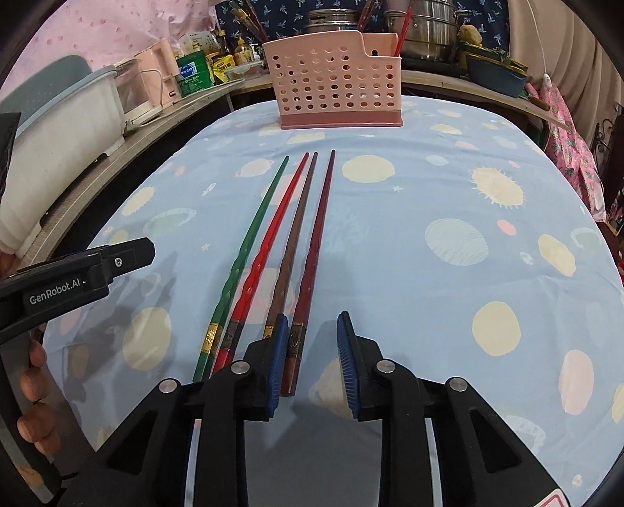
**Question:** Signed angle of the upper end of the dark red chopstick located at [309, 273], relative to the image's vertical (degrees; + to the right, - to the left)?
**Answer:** 11

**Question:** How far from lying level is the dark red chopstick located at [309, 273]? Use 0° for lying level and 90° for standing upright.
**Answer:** 1 degree

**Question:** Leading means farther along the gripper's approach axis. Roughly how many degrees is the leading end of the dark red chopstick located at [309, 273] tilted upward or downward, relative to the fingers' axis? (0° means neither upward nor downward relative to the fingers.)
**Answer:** 38 degrees up

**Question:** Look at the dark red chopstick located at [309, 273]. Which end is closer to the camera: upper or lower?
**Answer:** lower

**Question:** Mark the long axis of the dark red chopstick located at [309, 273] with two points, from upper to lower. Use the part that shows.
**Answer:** [333, 150] and [285, 396]

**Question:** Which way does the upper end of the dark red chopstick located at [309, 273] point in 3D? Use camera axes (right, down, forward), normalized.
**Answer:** x=0.15, y=-0.76, z=0.63

